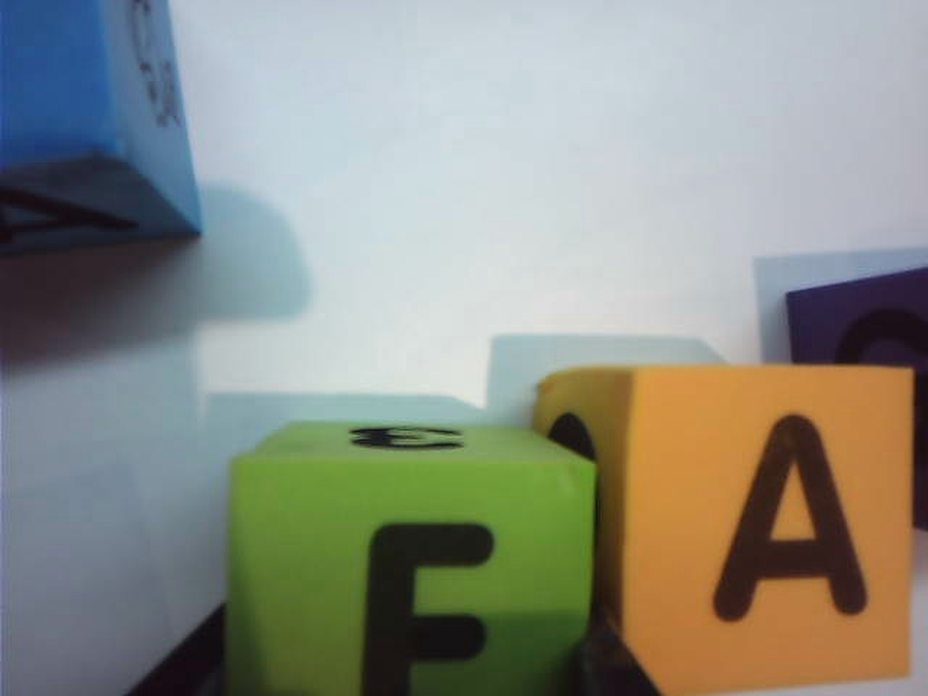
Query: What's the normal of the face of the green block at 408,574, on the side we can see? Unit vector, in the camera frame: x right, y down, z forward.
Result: x=0.12, y=-0.02, z=-0.99
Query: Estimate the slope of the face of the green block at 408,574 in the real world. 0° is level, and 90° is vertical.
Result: 4 degrees
